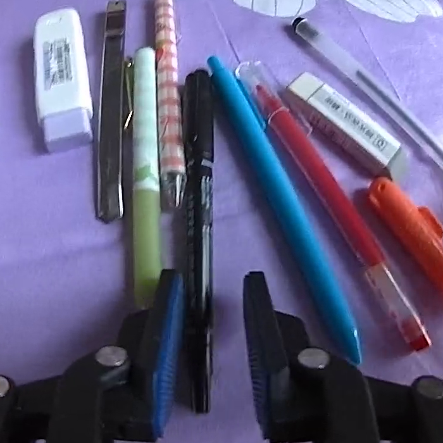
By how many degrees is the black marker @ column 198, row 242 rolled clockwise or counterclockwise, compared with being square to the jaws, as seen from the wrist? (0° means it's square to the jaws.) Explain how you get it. Ends: upper column 199, row 69; lower column 200, row 412
Axis, lower to upper (right, down, forward): [-0.02, -0.95, 0.32]
Fingers: [-0.02, -0.35, 0.94]
Result: counterclockwise by 1 deg
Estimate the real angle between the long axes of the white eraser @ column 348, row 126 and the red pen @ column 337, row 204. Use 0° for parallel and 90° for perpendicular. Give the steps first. Ends: right column 403, row 172; left column 291, row 82
Axis, left to right (right, down, forward): [0.73, 0.66, -0.18]
Other ends: upper column 242, row 63; lower column 421, row 351
Other axis, lower to upper: [-0.45, -0.85, 0.27]
Result: 20 deg
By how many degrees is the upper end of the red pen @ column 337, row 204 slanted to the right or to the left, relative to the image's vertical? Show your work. Ends: upper column 242, row 63; lower column 421, row 351
Result: to the left by 32 deg
